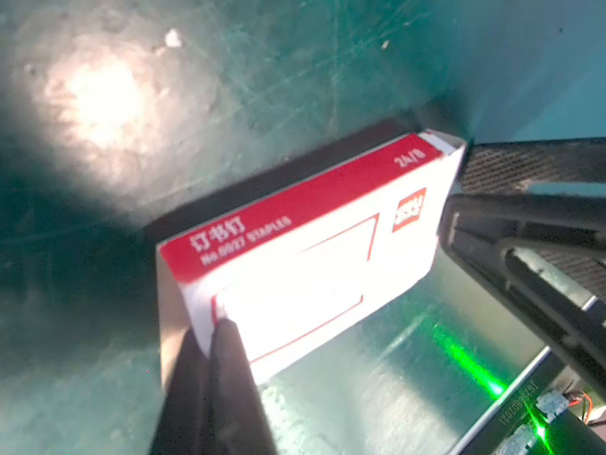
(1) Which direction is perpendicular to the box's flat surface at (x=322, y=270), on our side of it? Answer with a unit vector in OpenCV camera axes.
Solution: [0.63, 0.58, -0.51]
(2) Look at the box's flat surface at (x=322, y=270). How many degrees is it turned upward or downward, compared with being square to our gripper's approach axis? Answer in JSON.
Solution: {"direction": "none", "degrees": 0}
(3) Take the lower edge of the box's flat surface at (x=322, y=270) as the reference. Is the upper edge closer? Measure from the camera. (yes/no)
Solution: yes
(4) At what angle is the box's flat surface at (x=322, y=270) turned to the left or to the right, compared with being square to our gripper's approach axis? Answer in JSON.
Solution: {"direction": "right", "degrees": 30}
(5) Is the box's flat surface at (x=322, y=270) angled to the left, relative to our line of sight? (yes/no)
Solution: no
